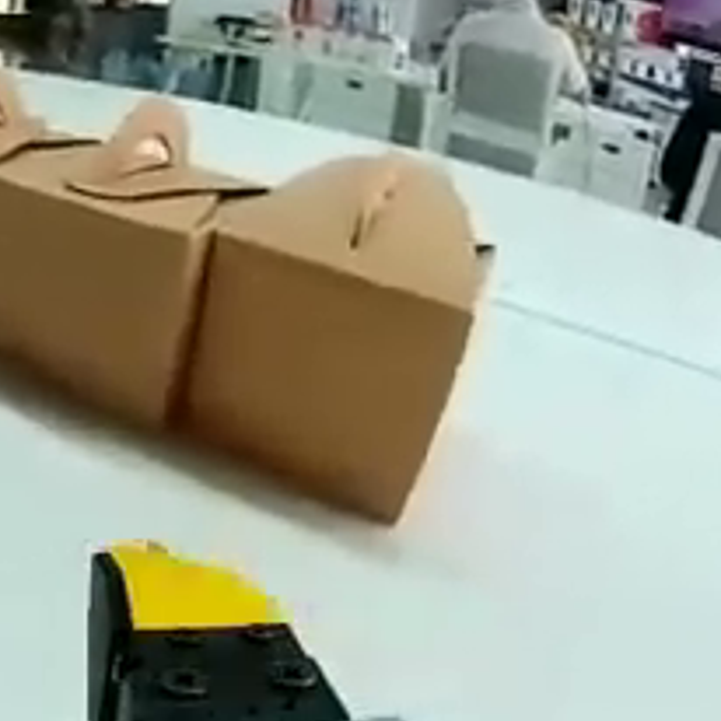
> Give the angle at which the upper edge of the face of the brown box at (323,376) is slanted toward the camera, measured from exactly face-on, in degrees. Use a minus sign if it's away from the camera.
23
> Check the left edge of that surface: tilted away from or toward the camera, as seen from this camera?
away from the camera
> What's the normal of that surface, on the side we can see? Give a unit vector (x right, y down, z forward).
[-0.23, 0.36, -0.90]
